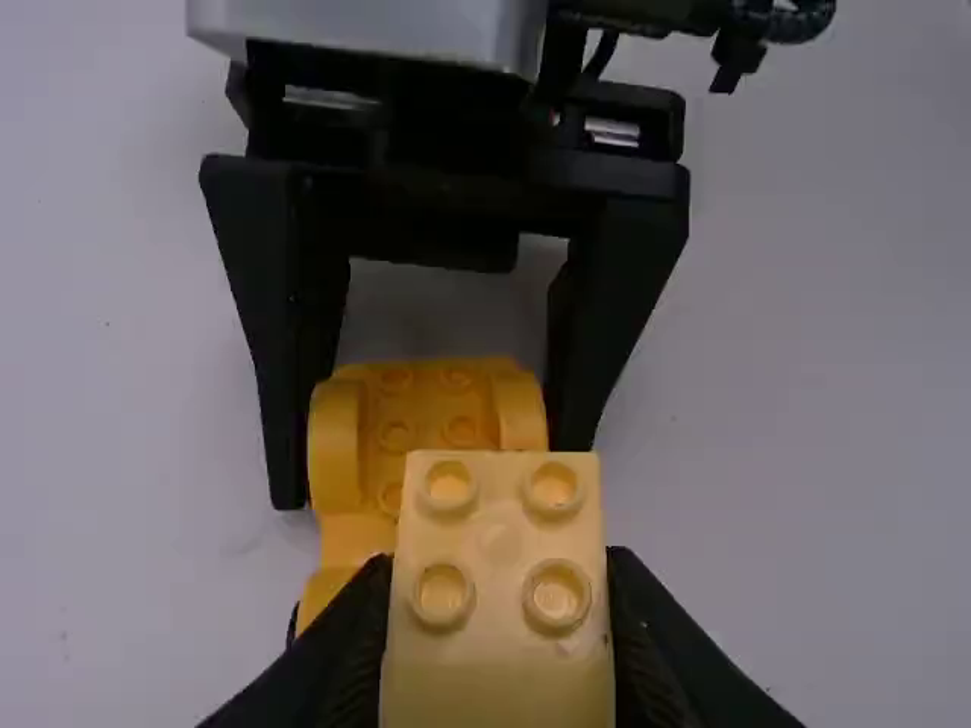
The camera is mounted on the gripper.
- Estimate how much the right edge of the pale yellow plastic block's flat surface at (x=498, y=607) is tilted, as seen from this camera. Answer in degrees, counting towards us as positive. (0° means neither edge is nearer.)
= 3
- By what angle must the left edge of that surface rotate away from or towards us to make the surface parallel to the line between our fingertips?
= turn it towards us by 2 degrees
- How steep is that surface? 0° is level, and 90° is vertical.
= 8 degrees
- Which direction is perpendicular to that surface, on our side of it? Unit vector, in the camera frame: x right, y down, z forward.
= (-0.06, -0.48, -0.87)
